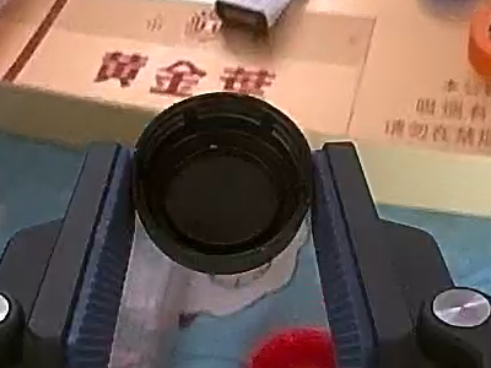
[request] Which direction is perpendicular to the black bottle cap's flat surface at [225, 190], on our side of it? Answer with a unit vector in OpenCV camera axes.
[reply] x=-0.07, y=0.09, z=-0.99
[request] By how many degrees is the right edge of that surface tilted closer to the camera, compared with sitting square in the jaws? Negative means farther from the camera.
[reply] 6
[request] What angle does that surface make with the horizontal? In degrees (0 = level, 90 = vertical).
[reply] 42°
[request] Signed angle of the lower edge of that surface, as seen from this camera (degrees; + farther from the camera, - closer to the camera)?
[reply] 6
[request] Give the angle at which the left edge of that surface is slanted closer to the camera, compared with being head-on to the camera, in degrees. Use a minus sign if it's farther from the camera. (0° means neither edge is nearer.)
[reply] -6
